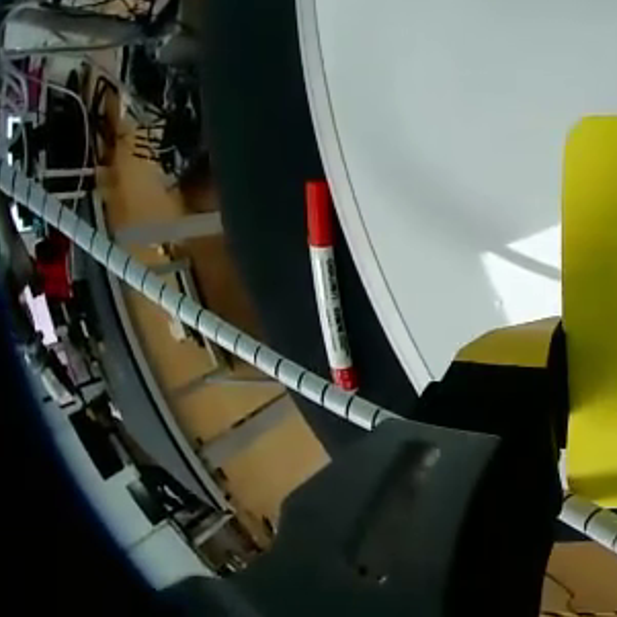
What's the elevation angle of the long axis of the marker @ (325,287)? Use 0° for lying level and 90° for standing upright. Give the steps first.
Ends: lower (348,393); upper (317,179)
Axis, upper to lower (right, down, forward): x=0.12, y=0.93, z=0.35
Up: x=-0.72, y=0.34, z=-0.60
Result: 1°
